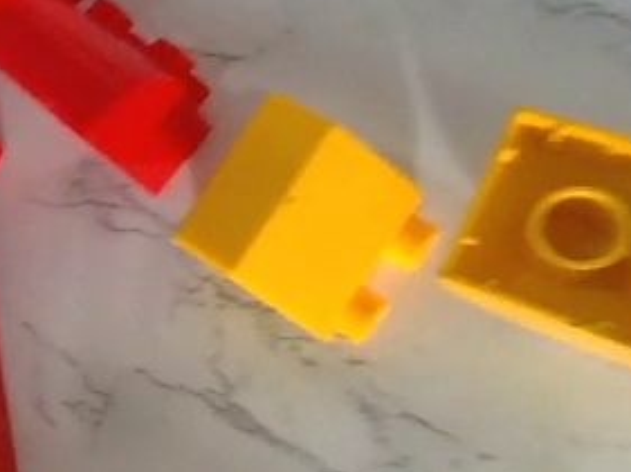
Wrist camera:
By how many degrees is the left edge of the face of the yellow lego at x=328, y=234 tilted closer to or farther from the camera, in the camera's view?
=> 36° closer
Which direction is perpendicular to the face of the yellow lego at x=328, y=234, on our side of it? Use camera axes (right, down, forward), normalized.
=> x=0.55, y=0.27, z=-0.79
